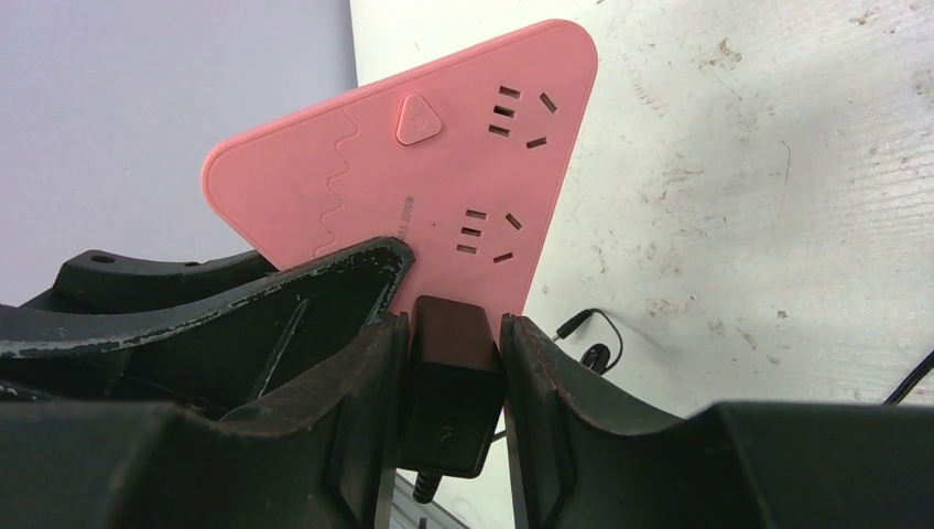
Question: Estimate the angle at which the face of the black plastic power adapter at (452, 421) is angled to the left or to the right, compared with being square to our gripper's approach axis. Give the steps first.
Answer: Normal (right, down, forward): (0.10, 0.29, -0.95)
Fingers: (-0.01, -0.77, 0.64)
Result: right by 6°

